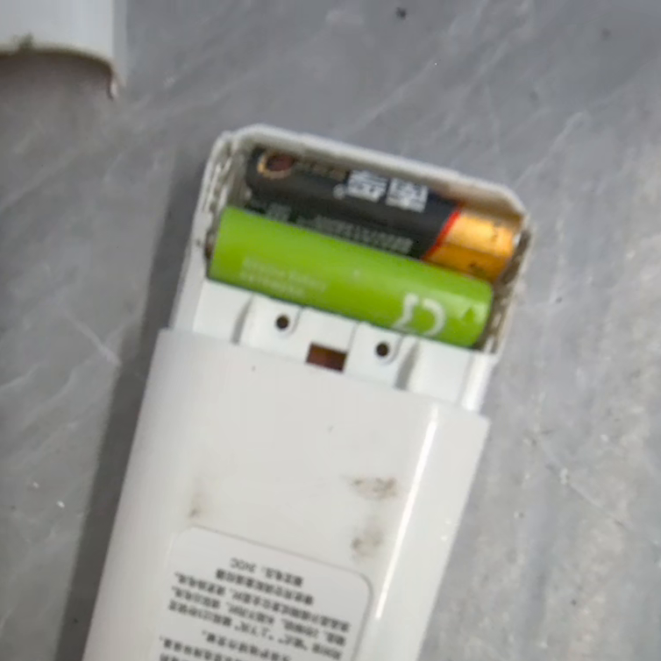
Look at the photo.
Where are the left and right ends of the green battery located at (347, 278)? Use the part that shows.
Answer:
(214, 239) and (487, 320)
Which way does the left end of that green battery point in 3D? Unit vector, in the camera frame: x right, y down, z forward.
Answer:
[-0.95, -0.29, -0.08]
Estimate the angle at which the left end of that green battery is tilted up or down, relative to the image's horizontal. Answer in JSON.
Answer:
{"direction": "up", "degrees": 16}
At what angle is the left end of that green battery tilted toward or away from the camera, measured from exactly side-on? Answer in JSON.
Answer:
{"direction": "toward", "degrees": 5}
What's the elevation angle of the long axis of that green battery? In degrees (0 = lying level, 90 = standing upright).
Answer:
2°
